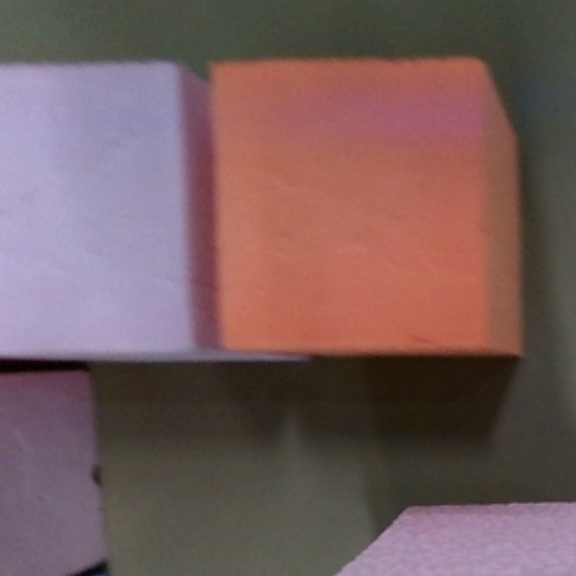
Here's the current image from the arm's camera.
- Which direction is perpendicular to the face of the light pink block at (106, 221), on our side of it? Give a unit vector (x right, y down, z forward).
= (-0.42, -0.10, -0.90)
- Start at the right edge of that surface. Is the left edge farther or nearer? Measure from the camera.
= Farther.
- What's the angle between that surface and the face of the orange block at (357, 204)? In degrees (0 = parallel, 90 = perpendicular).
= 1°.
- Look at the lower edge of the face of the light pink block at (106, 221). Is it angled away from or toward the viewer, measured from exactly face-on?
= Toward.
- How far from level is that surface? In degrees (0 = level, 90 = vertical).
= 2°.
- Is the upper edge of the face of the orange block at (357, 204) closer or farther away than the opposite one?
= Farther away.
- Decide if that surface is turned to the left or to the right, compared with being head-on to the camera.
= Left.
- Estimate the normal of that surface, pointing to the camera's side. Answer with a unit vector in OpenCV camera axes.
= (-0.43, -0.10, -0.90)
